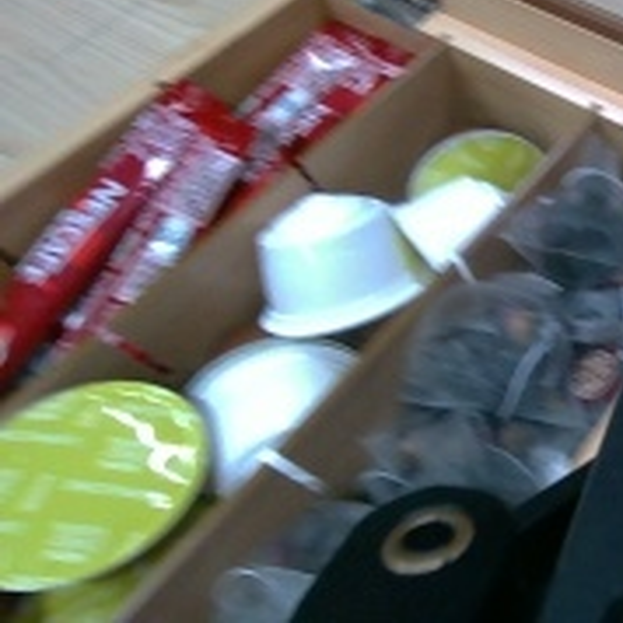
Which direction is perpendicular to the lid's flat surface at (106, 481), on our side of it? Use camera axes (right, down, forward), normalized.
(-0.13, -0.50, -0.86)
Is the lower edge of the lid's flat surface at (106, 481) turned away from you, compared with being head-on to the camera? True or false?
False
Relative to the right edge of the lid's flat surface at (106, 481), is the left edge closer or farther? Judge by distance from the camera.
Farther
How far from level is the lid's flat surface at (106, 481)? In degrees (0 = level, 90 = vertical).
17°
